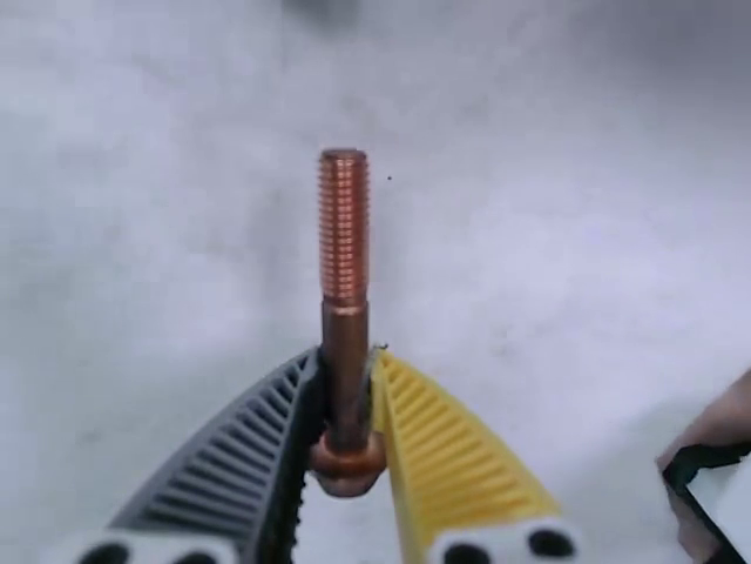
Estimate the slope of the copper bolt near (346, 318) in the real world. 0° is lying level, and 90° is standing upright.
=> 6°
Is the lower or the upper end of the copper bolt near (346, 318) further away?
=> the lower end
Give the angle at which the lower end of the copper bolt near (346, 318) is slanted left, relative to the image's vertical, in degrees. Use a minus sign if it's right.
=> -2
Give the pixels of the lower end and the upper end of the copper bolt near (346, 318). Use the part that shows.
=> (352, 496) and (340, 149)
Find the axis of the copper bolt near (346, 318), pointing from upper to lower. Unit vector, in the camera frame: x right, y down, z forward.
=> [0.01, 0.93, 0.37]
